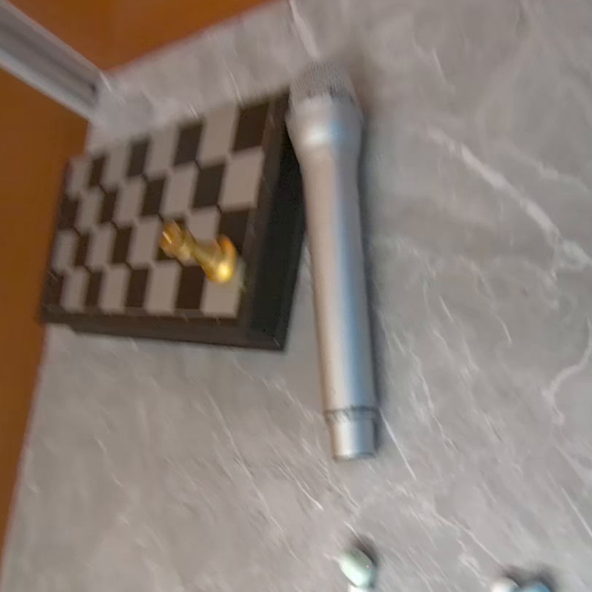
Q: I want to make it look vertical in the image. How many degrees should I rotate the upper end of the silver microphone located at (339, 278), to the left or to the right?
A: turn it 5 deg right
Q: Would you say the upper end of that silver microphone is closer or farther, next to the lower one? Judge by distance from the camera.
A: farther
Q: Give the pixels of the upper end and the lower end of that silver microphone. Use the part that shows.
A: (319, 63) and (356, 458)
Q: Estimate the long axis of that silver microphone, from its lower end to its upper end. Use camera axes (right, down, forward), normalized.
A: [-0.07, -0.93, 0.36]
